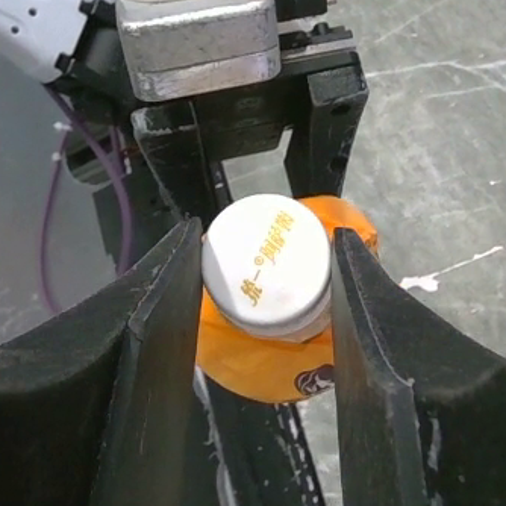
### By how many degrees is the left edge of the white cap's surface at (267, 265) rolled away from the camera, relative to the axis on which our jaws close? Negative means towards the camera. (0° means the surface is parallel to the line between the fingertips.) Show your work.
Normal (right, down, forward): x=-0.15, y=-0.22, z=-0.96
Line between the fingertips: x=1.00, y=0.00, z=-0.07
Result: 5

